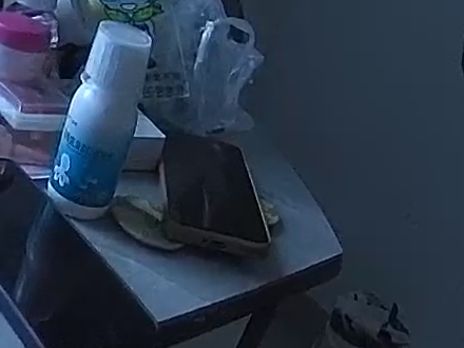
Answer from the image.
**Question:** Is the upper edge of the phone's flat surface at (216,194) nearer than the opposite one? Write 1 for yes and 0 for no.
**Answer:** 0

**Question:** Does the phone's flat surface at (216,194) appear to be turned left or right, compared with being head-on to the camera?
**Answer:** Right.

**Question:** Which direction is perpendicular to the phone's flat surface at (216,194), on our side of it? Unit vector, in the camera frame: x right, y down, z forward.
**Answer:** x=0.36, y=-0.86, z=-0.36

